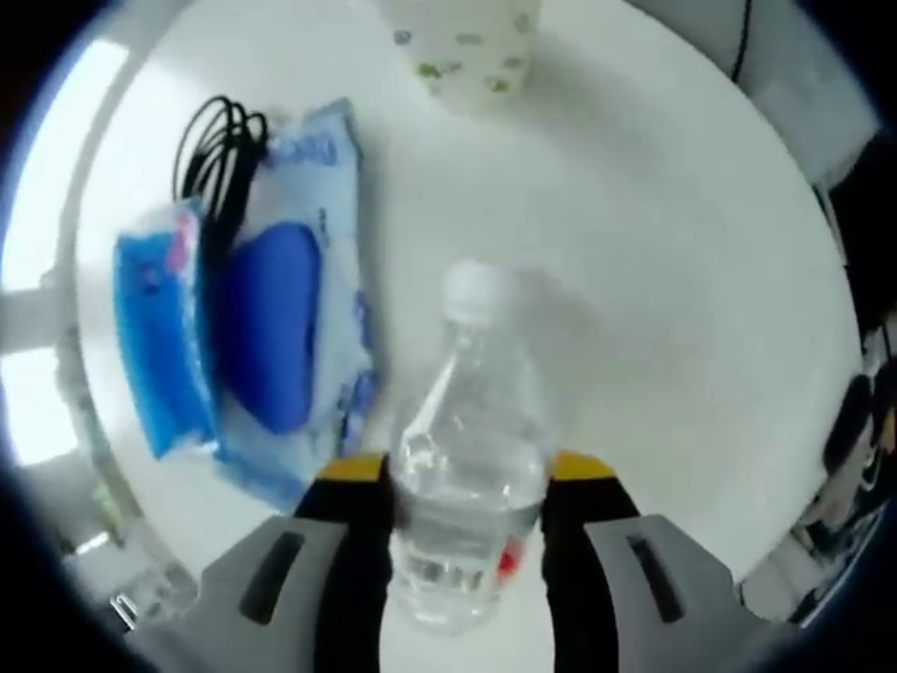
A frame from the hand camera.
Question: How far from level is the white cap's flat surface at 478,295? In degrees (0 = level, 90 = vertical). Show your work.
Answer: Normal (right, down, forward): x=-0.11, y=0.09, z=-0.99
Up: x=-0.18, y=0.12, z=-0.98
Result: 4 degrees

